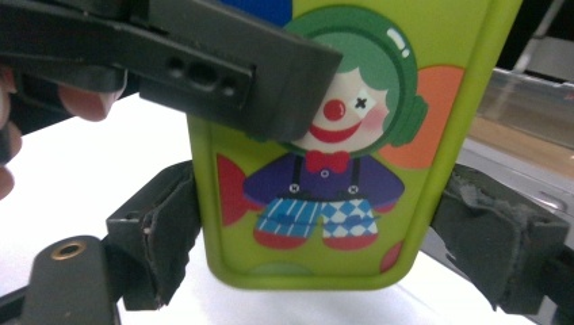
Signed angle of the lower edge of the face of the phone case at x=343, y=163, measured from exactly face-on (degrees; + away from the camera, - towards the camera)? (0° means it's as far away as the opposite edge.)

29

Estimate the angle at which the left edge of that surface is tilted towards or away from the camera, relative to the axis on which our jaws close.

0 deg

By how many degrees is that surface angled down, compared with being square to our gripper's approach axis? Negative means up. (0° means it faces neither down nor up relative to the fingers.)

11

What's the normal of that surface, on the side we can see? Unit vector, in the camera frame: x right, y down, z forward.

(0.01, 0.47, -0.88)

